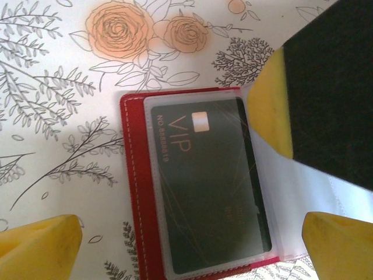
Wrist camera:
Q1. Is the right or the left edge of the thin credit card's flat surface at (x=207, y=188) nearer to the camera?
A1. The left edge.

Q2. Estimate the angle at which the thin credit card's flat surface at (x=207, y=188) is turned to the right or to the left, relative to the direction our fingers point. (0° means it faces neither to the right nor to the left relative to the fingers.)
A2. To the right by 12°.

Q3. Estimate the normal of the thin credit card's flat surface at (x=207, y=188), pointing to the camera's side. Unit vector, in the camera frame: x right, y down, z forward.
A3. (0.15, -0.19, -0.97)

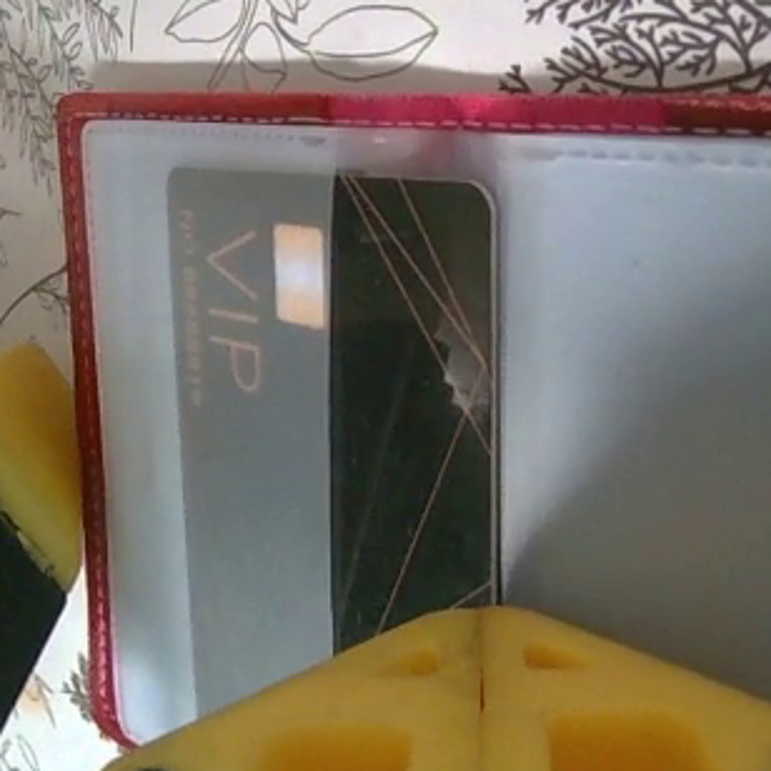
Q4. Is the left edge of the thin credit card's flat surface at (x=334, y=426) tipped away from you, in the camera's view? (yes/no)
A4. Yes.

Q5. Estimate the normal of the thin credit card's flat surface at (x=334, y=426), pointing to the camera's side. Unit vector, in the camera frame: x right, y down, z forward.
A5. (-0.65, 0.21, -0.73)

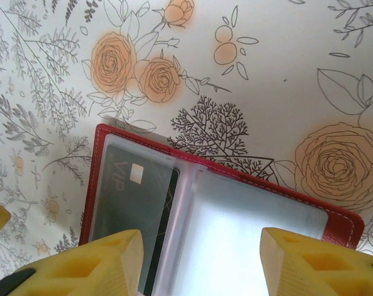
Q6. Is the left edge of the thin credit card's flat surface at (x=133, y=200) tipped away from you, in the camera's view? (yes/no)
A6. Yes.

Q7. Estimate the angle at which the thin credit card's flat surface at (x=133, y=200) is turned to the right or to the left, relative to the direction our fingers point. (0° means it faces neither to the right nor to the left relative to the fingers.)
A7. To the left by 29°.

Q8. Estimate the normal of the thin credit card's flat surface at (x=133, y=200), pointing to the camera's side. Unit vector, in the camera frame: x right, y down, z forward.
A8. (-0.50, 0.09, -0.86)

